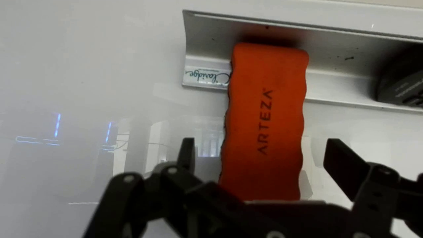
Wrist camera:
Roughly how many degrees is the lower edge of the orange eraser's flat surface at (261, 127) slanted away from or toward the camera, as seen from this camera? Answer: Toward the camera by 5°
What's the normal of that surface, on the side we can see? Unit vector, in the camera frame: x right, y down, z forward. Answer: x=-0.01, y=-0.12, z=-0.99
